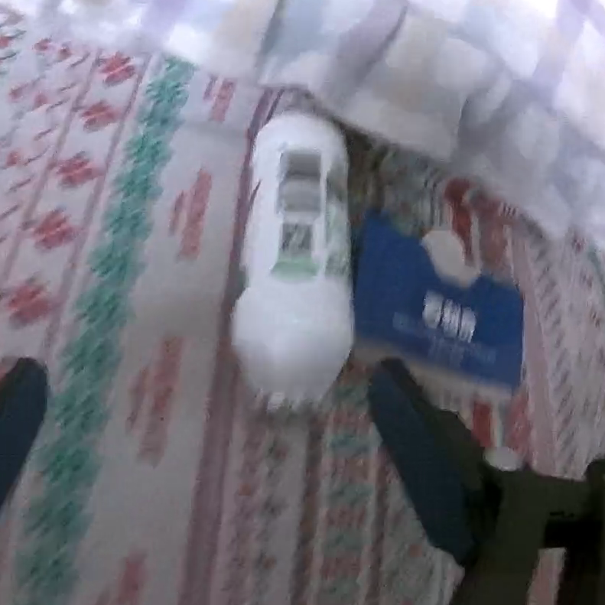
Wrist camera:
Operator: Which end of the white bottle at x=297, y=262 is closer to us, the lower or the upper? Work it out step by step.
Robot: Ends: upper x=301, y=113; lower x=286, y=410
Axis, lower to upper (right, down, forward): x=0.04, y=-0.92, z=0.39
Result: Lower
